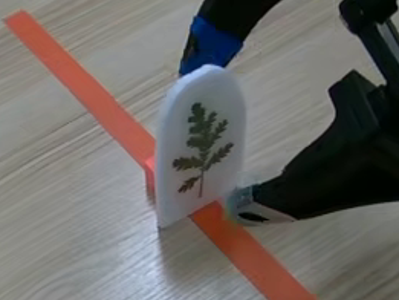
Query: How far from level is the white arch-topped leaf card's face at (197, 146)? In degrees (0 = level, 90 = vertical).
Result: 90°
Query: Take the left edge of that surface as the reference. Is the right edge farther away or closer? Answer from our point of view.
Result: farther away
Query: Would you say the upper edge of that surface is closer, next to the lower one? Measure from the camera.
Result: yes
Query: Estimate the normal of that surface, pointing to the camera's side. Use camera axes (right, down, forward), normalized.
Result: [0.47, 0.62, -0.63]
